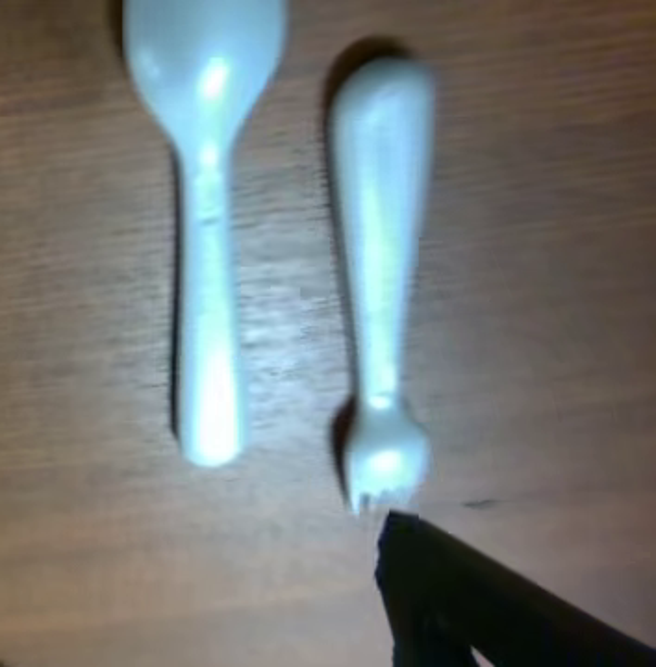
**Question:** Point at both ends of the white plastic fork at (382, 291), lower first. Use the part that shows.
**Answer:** (381, 515) and (381, 59)

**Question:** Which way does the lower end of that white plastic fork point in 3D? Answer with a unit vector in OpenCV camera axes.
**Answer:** (0.04, 0.81, 0.59)

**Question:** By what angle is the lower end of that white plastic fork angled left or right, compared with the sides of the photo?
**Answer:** 0 degrees

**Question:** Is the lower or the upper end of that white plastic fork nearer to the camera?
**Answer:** upper

